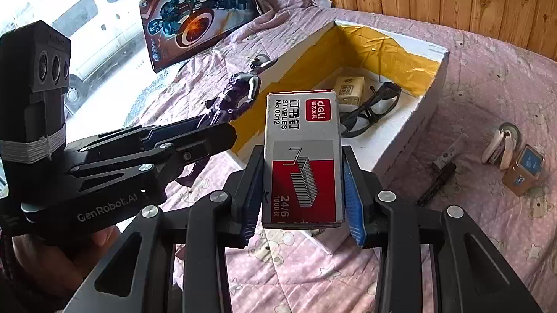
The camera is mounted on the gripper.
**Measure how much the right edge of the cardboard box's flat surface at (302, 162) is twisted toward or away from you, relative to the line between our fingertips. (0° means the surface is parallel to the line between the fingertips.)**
toward by 5°

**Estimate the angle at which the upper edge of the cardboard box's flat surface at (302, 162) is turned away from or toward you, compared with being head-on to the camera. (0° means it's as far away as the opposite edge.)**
away by 14°

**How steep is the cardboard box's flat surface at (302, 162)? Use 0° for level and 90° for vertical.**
18°

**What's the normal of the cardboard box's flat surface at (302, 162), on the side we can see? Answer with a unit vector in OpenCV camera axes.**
x=-0.17, y=-0.27, z=-0.95

